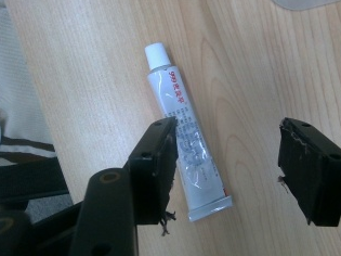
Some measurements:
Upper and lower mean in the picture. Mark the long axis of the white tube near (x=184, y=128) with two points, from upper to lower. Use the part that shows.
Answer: (x=154, y=43) and (x=214, y=212)
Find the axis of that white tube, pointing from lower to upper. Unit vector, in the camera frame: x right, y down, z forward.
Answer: [-0.34, -0.93, -0.13]
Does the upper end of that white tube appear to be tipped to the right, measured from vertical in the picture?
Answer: nope
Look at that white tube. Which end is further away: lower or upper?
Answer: the lower end
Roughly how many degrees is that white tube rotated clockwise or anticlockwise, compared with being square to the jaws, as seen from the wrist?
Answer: 19 degrees anticlockwise
